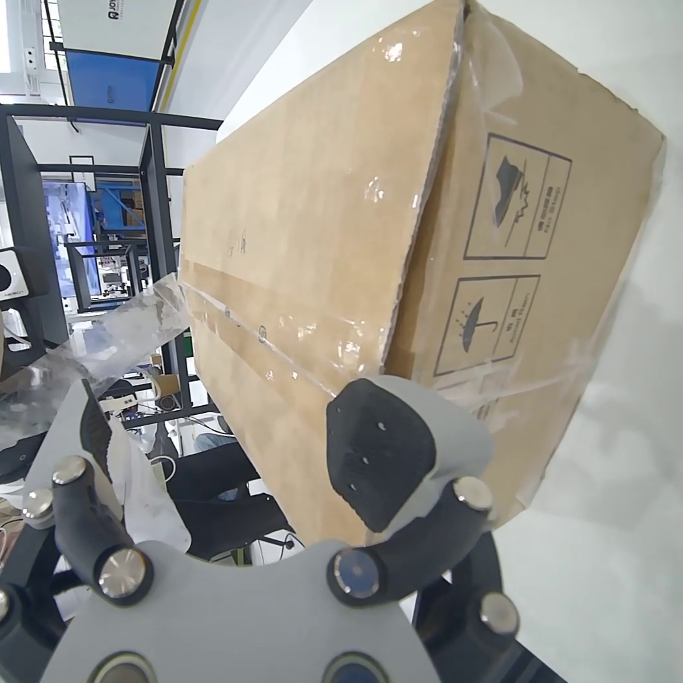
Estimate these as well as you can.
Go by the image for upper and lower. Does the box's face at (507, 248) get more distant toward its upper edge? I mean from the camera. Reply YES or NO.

NO

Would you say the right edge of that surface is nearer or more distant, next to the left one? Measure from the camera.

More distant

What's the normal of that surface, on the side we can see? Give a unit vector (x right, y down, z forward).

x=0.58, y=0.36, z=-0.73

